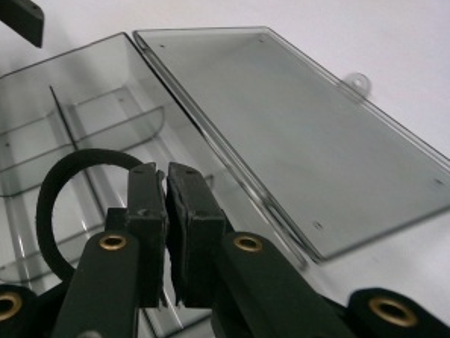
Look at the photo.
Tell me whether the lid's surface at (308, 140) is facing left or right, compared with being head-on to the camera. Right.
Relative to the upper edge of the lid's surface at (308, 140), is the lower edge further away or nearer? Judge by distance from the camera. Nearer.
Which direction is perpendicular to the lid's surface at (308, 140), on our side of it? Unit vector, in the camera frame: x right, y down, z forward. x=0.09, y=-0.59, z=-0.80
